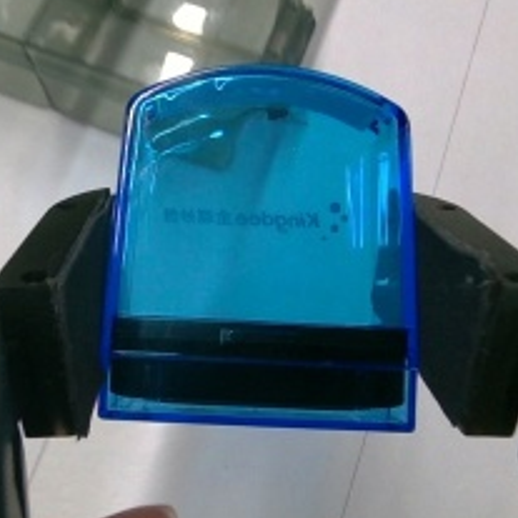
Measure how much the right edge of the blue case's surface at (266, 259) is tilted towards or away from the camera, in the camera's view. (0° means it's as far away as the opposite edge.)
Away by 5 deg.
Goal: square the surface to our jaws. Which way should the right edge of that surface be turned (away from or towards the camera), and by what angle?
Turn it away from the camera by 1 deg.
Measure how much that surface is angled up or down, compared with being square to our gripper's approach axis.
Up by 29 deg.
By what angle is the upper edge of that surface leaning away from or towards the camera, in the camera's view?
Away by 14 deg.
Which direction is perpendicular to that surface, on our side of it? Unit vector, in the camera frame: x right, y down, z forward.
(0.07, -0.24, -0.97)
